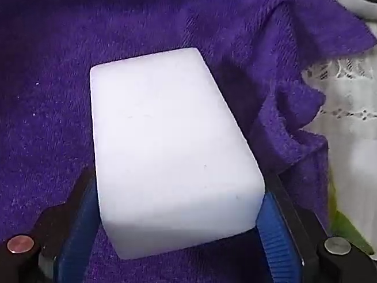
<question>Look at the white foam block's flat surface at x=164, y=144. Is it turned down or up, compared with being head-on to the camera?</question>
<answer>Up.</answer>
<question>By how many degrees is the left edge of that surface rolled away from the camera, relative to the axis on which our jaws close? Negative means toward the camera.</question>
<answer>8</answer>
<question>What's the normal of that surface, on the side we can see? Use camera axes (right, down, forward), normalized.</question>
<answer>(-0.11, -0.59, -0.80)</answer>
